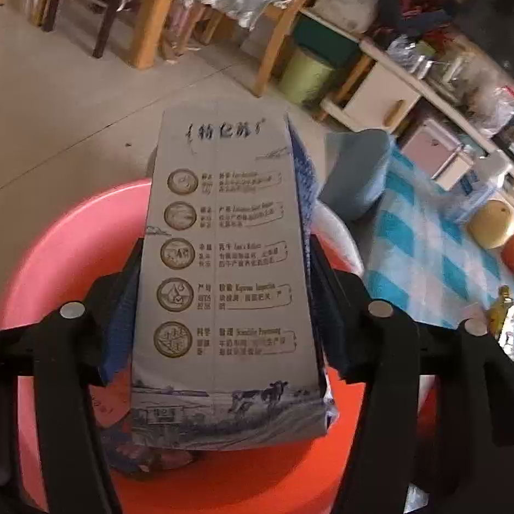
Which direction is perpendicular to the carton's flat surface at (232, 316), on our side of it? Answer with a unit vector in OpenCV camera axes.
[-0.05, -0.38, -0.93]

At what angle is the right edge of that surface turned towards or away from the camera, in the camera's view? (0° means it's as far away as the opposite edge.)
6 deg towards the camera

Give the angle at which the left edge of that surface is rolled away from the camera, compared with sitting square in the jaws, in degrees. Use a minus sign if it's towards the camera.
8

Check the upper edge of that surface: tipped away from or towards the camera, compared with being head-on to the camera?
away from the camera

